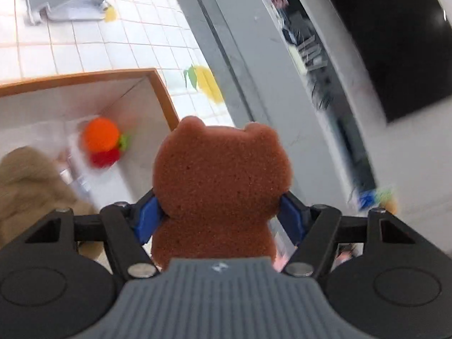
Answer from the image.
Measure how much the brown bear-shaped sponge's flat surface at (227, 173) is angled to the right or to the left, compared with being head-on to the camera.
7 deg right
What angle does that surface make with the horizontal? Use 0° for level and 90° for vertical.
52 deg
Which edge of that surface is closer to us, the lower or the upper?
upper
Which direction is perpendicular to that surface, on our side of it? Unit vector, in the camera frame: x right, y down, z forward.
x=0.12, y=0.19, z=-0.97
